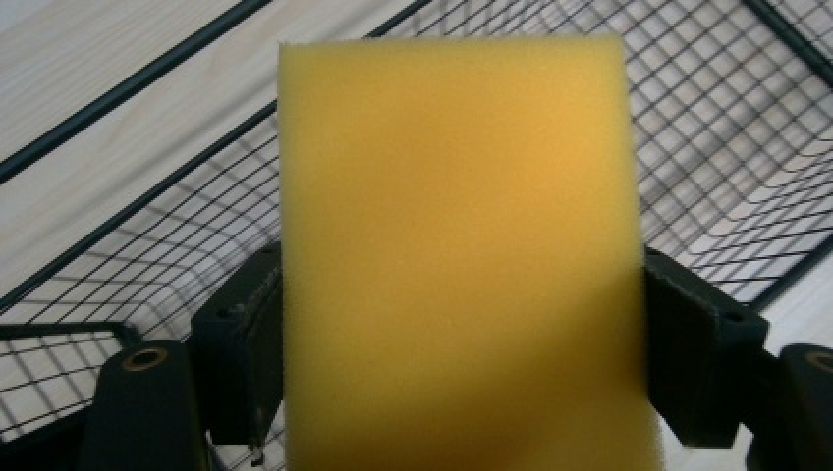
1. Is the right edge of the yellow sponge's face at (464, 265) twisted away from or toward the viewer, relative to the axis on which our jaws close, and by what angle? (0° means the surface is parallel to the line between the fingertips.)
1° away from the viewer.
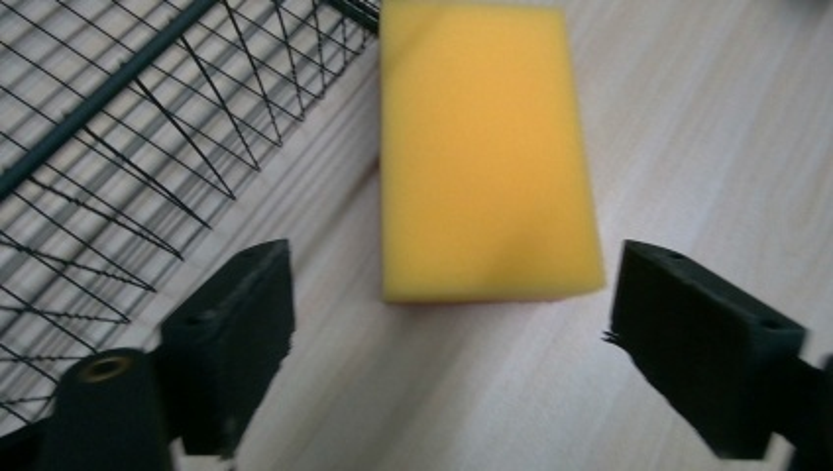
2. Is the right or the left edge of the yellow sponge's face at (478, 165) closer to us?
The left edge.
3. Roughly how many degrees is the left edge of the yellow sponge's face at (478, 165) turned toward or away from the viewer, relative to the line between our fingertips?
6° toward the viewer.
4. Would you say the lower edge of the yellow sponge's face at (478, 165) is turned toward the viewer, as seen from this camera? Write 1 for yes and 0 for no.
1
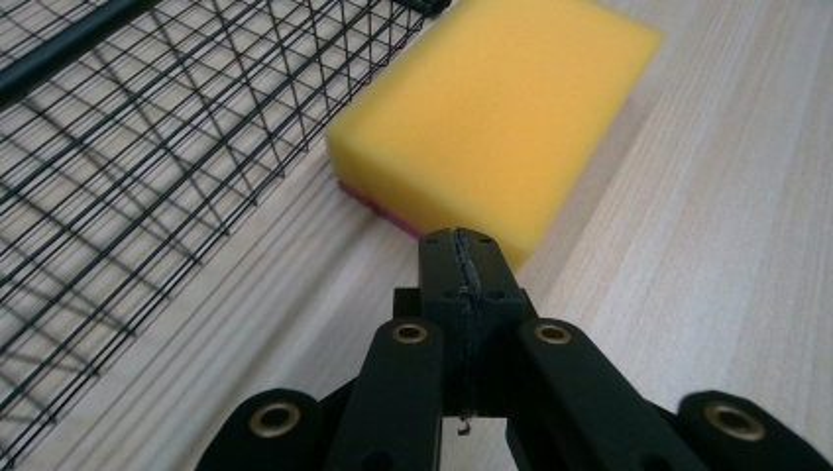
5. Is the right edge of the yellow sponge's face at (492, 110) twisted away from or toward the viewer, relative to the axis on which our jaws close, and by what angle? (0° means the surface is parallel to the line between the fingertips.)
3° away from the viewer.
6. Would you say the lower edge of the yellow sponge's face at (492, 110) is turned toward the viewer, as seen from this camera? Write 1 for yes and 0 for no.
1
